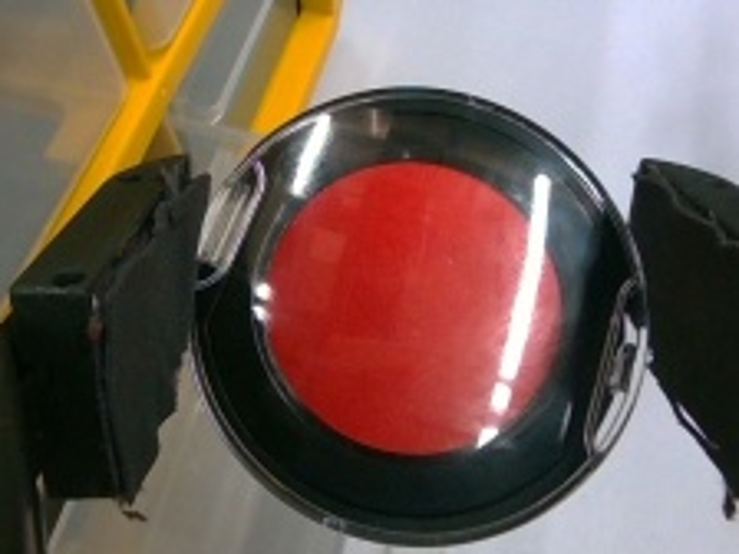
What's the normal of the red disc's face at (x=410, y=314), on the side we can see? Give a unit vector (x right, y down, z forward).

x=0.03, y=-0.27, z=-0.96

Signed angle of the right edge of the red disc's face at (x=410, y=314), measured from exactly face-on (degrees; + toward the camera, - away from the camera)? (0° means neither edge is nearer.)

-5

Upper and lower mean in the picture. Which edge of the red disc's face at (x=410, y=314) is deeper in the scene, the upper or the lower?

the upper edge

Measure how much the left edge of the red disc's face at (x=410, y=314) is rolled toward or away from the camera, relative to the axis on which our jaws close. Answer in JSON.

{"direction": "none", "degrees": 0}

